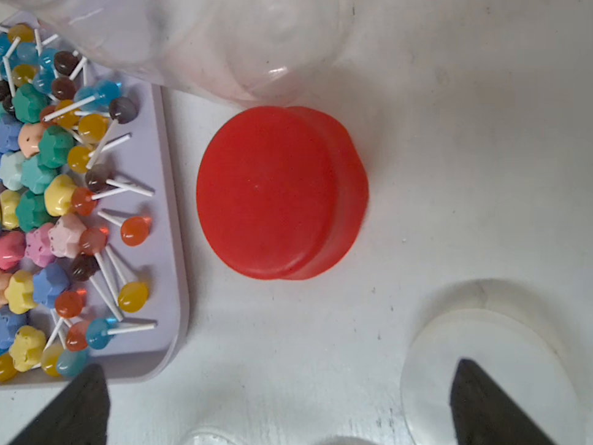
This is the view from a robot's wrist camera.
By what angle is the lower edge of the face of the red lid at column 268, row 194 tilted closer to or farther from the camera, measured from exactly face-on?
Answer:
0°.
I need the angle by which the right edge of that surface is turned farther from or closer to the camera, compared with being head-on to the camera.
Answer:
26° closer.
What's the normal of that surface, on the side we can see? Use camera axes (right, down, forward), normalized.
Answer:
(-0.38, 0.06, -0.92)
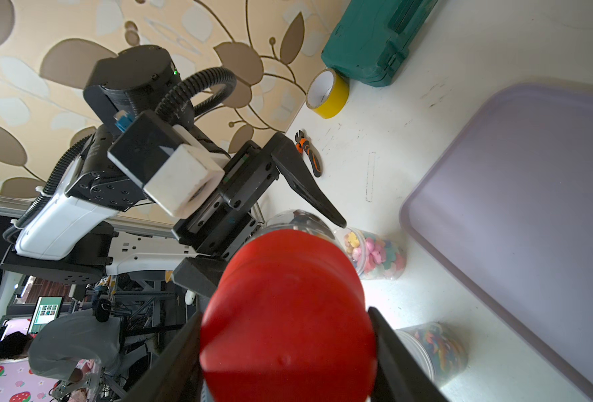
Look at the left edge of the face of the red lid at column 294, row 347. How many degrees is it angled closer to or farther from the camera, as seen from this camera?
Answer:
3° closer.
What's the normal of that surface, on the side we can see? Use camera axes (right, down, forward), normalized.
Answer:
(0.06, -0.04, -1.00)
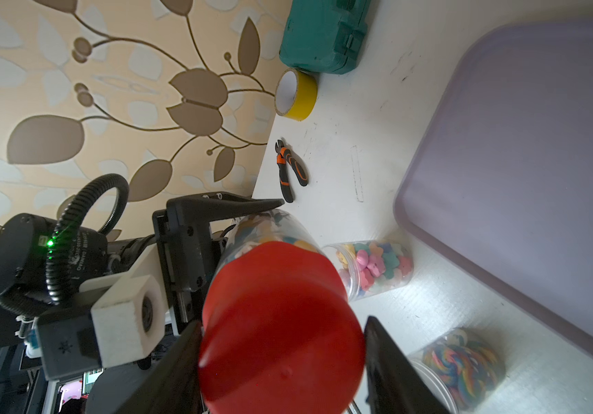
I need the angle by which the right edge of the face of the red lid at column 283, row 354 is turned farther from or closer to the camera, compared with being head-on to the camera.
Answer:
7° farther.
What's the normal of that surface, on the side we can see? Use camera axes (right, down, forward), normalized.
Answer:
(0.16, 0.02, -0.99)
